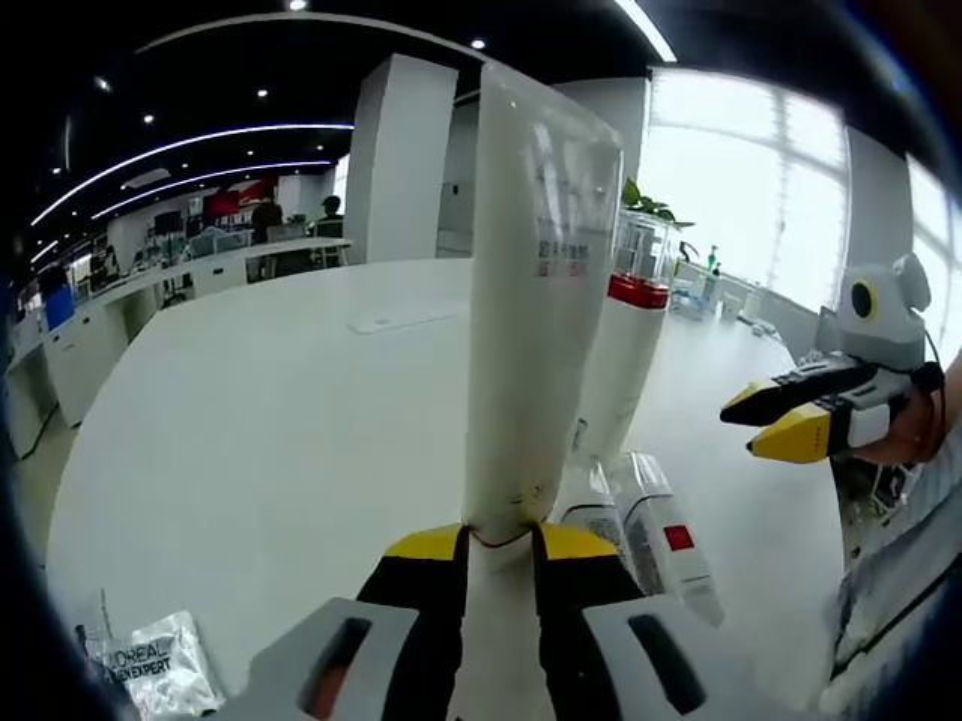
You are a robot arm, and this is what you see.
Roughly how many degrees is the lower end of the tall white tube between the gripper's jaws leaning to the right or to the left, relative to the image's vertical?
6 degrees left.

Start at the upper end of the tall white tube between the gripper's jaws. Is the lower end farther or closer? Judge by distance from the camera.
Farther.

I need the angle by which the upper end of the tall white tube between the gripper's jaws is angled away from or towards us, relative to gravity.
1 degree away.

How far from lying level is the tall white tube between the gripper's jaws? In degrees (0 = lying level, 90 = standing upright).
87 degrees.

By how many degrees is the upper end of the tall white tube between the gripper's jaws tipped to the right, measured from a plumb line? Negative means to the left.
-2

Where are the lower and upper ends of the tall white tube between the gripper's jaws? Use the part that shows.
(503, 546) and (553, 67)

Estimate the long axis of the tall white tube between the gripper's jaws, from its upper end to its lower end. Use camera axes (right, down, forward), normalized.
[-0.04, 0.91, 0.40]

